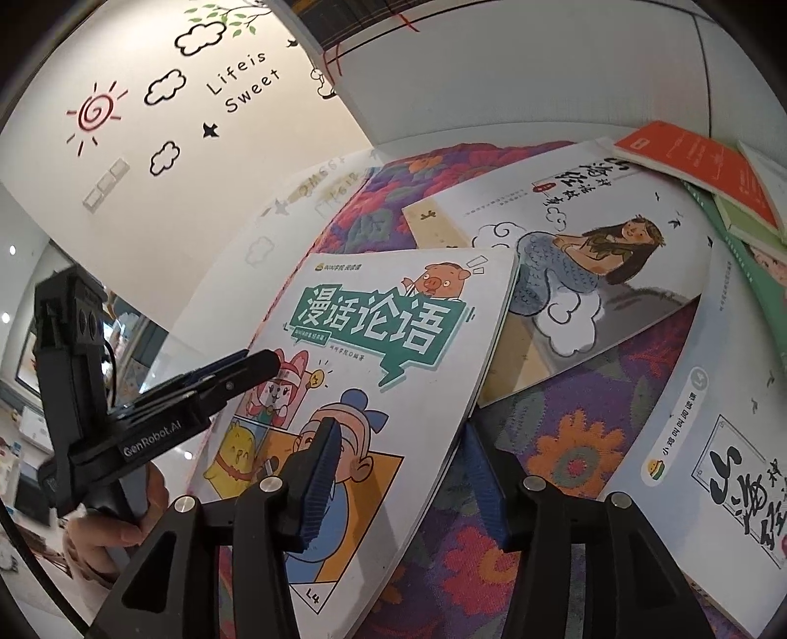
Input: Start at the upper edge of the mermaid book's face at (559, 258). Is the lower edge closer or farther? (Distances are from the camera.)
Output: Closer
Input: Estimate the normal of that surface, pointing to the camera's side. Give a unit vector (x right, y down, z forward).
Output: [-0.45, -0.52, -0.73]
